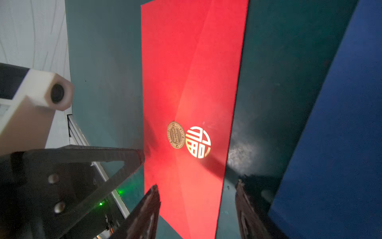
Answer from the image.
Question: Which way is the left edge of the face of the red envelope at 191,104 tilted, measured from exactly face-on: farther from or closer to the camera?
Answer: farther

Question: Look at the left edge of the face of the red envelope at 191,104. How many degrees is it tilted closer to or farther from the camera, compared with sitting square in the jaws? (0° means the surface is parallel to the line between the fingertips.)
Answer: farther by 37°

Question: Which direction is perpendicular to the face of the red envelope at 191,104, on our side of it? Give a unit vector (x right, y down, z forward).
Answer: (-0.62, 0.17, -0.77)

